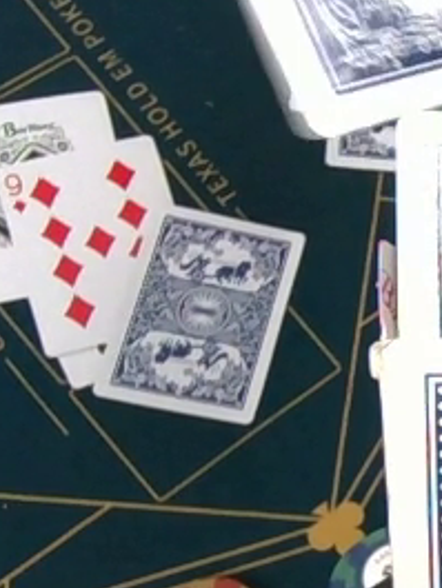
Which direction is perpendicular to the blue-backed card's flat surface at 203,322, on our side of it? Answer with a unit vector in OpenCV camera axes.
x=-0.25, y=-0.35, z=-0.90
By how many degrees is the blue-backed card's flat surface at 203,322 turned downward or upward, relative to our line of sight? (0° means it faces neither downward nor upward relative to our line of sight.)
Upward by 20°.
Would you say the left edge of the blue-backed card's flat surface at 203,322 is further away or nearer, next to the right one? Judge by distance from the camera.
Further away.
